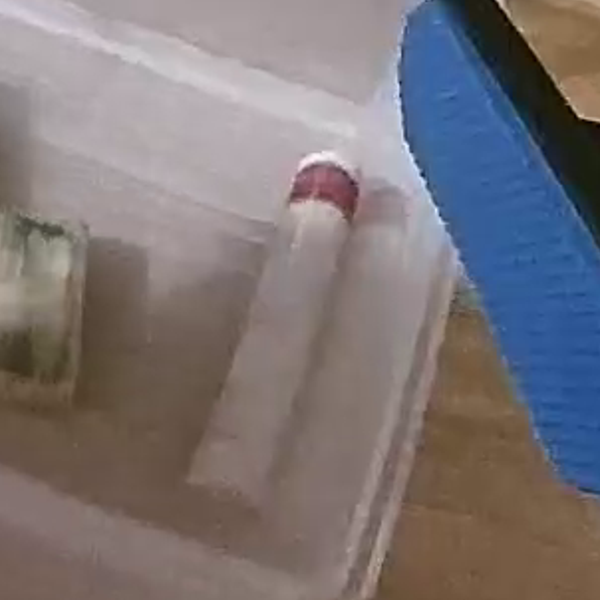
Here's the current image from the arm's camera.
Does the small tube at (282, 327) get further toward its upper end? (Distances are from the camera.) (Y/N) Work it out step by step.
Ends: upper (333, 155); lower (224, 495)
Axis, lower to upper (right, down, forward): (0.22, -0.83, 0.51)
Result: Y
